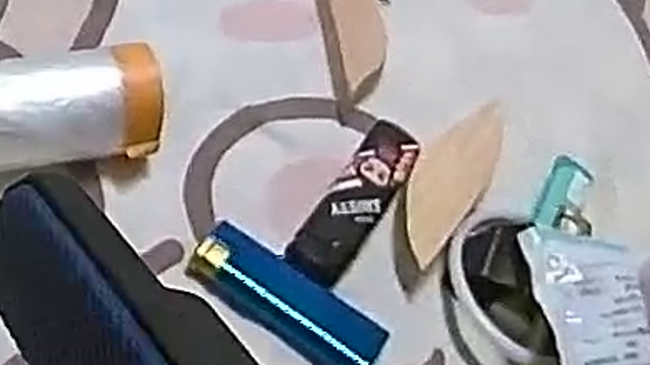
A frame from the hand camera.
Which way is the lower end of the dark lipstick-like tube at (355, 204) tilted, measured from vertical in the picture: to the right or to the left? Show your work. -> Ends: lower (302, 276); upper (406, 130)
Result: to the left
